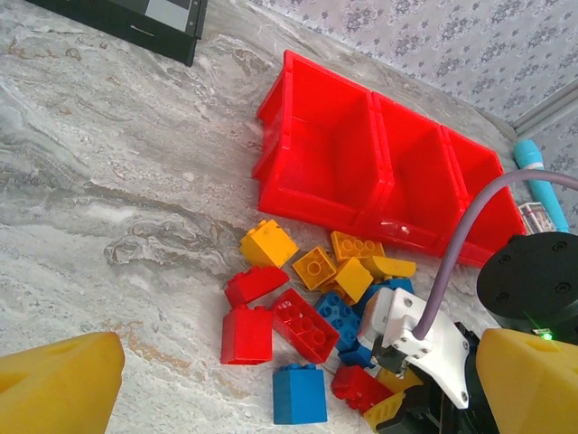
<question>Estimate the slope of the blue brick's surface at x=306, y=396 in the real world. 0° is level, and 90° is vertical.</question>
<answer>2 degrees.</answer>
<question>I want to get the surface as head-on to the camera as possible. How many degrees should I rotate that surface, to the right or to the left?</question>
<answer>Turn it 28 degrees left.</answer>
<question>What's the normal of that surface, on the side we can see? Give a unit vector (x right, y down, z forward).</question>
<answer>[0.43, -0.45, -0.78]</answer>
